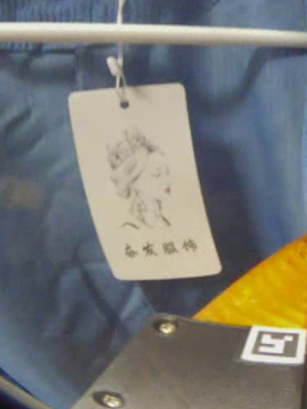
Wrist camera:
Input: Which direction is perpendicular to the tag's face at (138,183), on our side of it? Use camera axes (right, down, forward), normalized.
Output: x=-0.08, y=0.26, z=-0.96
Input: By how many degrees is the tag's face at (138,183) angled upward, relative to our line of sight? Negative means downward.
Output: -11
